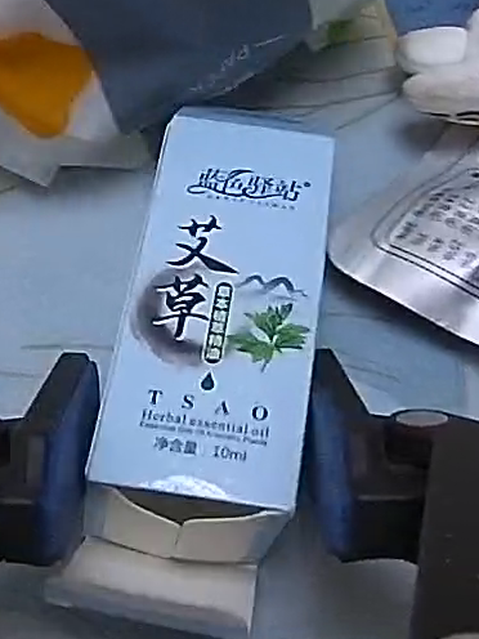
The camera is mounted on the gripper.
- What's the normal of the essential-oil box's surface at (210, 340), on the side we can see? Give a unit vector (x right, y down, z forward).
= (0.04, -0.51, -0.86)
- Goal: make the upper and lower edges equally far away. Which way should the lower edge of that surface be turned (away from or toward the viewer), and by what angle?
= turn it 29 degrees away from the viewer
